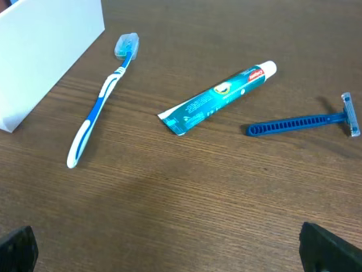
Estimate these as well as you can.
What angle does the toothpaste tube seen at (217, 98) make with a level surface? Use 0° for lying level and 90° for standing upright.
6 degrees

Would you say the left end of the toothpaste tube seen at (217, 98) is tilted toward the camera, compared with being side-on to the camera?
Yep

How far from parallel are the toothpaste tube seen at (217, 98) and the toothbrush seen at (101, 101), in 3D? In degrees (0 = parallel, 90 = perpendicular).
45 degrees

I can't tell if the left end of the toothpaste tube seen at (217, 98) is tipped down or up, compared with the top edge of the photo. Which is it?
Down

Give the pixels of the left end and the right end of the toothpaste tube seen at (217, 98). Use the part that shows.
(165, 128) and (275, 64)

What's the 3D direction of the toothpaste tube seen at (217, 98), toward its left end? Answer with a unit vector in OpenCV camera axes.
x=-0.81, y=0.49, z=-0.32

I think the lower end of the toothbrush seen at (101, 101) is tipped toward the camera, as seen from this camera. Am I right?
Yep

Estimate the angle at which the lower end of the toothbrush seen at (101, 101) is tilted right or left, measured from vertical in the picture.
Left by 28 degrees

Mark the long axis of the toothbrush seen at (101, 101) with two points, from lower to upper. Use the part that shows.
(67, 167) and (136, 33)

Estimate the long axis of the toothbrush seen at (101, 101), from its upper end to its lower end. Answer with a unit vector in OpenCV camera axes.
x=-0.17, y=0.76, z=-0.63

